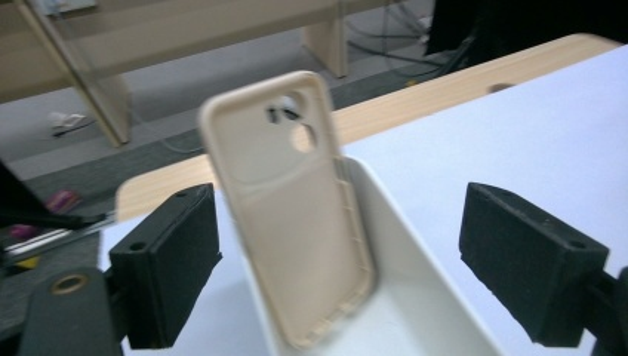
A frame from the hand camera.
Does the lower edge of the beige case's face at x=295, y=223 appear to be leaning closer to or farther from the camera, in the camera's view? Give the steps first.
Normal (right, down, forward): [0.60, 0.13, -0.79]
Result: Farther

